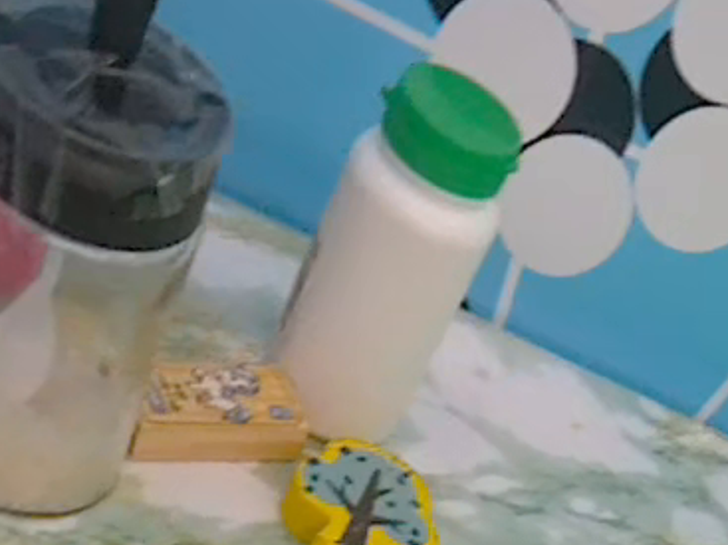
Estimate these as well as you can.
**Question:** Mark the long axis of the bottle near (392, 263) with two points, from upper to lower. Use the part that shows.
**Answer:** (470, 76) and (321, 435)

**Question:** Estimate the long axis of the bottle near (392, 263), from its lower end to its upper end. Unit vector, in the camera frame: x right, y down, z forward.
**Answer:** (0.37, -0.82, -0.45)

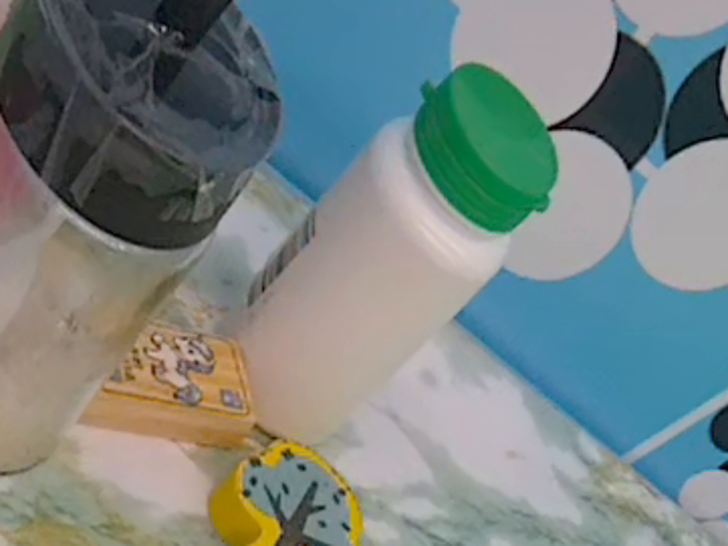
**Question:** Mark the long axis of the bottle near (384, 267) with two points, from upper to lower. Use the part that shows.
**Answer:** (528, 98) and (256, 418)

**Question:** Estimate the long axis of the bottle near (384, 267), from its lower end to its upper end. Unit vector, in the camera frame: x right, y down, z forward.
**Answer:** (0.62, -0.65, -0.44)

